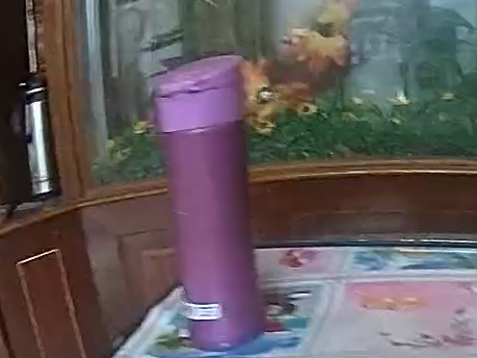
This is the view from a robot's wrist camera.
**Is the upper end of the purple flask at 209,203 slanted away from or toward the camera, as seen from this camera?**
toward

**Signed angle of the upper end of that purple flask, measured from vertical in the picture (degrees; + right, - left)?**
-7

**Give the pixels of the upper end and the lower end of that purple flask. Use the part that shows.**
195,60 and 231,348

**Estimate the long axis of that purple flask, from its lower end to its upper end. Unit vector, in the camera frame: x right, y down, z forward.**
[-0.14, -0.98, -0.16]

